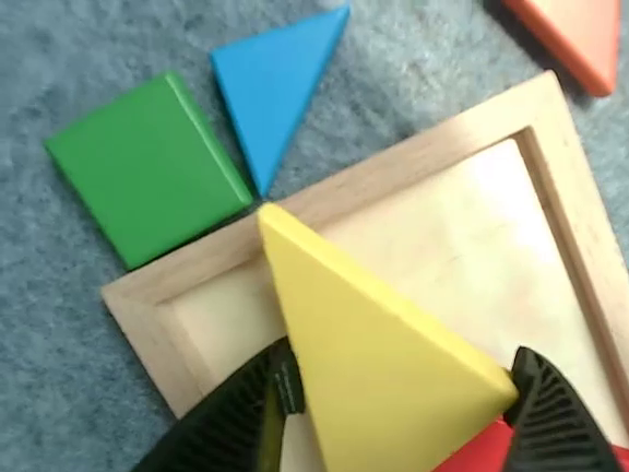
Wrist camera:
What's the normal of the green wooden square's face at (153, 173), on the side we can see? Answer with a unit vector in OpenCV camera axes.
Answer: [-0.05, 0.16, -0.99]
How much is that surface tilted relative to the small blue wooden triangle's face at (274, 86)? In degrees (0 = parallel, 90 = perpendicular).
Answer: 1 deg
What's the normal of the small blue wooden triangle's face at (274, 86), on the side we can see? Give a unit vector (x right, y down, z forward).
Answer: [-0.04, 0.14, -0.99]
